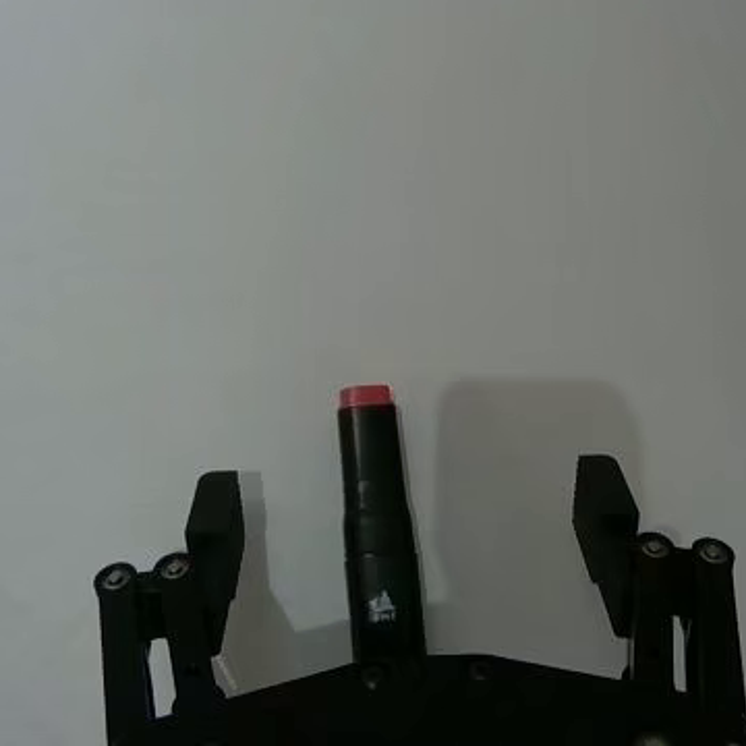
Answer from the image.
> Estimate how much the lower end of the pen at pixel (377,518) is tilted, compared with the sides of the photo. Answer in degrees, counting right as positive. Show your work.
Ends: lower (389,664); upper (367,385)
Result: 5
